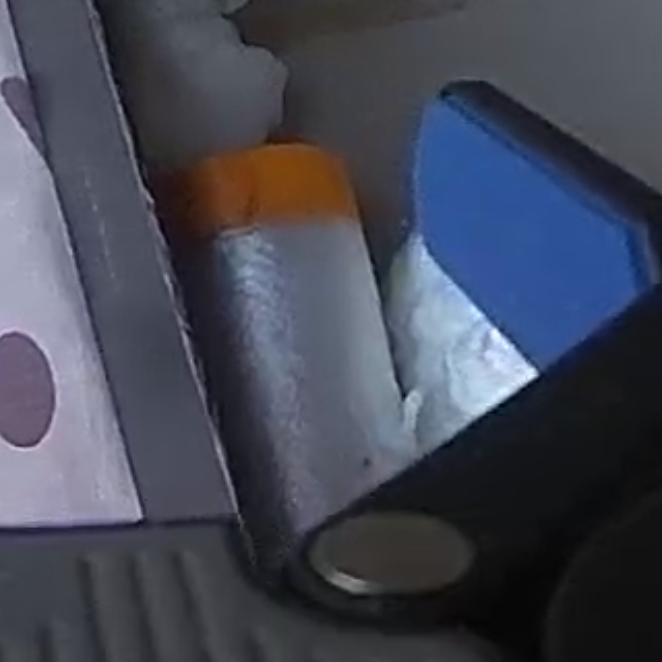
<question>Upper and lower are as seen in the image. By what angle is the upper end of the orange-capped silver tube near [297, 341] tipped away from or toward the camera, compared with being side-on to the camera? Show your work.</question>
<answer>Ends: upper [240, 142]; lower [351, 539]
Axis, lower to upper (right, down, forward): [-0.28, -0.96, -0.07]
Result: toward by 4 degrees</answer>
